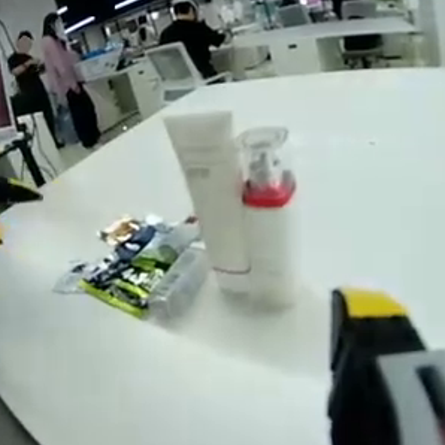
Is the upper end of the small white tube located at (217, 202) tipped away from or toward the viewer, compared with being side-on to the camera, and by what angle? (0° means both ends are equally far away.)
33° toward
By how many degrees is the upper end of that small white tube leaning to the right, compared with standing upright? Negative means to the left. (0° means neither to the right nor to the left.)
2
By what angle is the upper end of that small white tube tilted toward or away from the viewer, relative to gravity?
2° away
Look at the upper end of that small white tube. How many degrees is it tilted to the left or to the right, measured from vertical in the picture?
11° left
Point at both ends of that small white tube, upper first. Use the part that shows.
(198, 109) and (234, 294)
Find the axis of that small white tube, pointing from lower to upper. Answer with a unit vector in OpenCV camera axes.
[-0.16, -0.82, -0.55]
